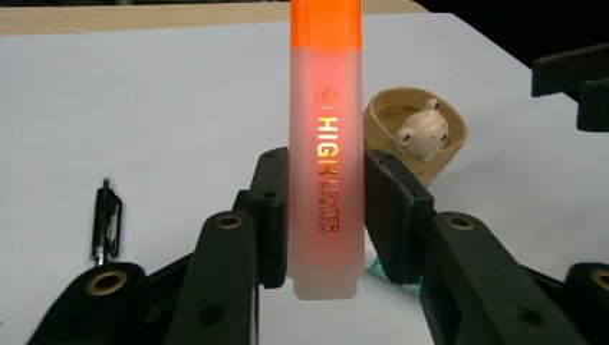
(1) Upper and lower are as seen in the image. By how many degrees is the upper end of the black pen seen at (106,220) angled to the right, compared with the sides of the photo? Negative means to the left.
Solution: 1
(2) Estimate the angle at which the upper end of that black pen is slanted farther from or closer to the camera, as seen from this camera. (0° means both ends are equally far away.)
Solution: 31 deg farther from the camera.
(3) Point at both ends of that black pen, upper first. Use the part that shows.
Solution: (108,177) and (105,264)
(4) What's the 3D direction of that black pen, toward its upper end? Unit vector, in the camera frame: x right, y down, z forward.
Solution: (-0.31, -0.79, 0.53)
